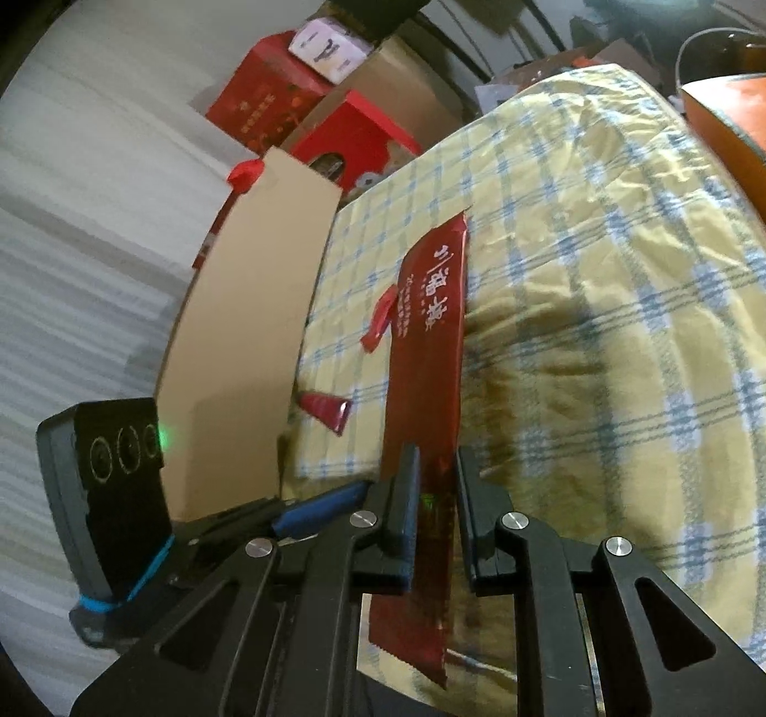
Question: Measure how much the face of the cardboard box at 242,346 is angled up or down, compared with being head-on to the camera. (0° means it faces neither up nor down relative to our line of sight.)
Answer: 17 degrees up.

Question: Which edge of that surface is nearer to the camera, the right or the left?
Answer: Left.

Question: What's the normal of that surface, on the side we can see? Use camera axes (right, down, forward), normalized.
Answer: (0.68, -0.24, -0.69)

